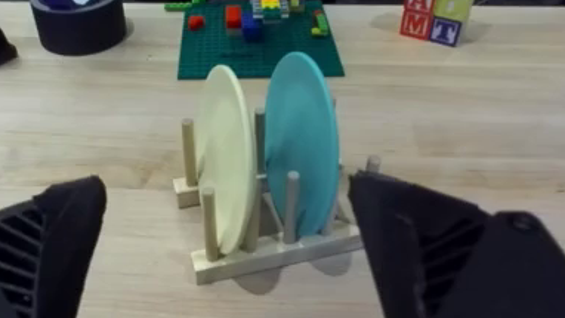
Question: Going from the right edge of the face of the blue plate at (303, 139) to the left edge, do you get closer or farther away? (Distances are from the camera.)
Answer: farther away

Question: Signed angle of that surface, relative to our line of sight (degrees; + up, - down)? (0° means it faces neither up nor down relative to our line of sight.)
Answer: -6

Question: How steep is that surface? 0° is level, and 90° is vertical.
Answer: 81°

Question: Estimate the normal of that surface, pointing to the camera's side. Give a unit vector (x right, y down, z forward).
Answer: (-0.93, 0.05, -0.36)

